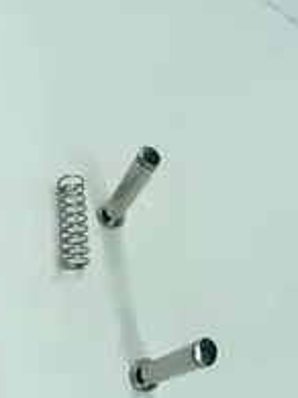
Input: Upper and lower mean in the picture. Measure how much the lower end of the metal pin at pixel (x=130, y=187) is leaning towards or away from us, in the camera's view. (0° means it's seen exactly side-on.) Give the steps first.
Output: Ends: lower (x=104, y=223); upper (x=154, y=149)
Axis, upper to lower (right, down, forward): x=-0.42, y=0.51, z=0.76
Result: 50 degrees away from us
